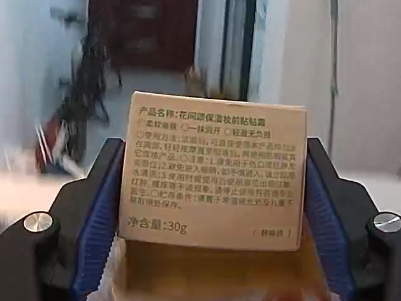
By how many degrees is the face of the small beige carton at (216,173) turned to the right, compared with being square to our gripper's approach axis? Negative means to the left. 3
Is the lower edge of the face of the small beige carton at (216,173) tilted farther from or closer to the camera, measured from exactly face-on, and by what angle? 3° closer
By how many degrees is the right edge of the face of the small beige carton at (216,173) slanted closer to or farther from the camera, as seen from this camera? 4° farther
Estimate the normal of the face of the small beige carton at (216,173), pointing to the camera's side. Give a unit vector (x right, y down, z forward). x=0.03, y=-0.12, z=-0.99
